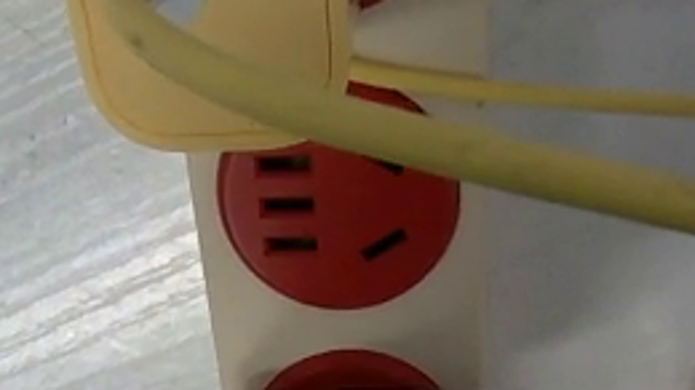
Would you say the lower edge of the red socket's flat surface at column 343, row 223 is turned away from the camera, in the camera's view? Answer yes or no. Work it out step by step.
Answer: Normal (right, down, forward): x=-0.05, y=0.37, z=-0.93
Result: Yes.
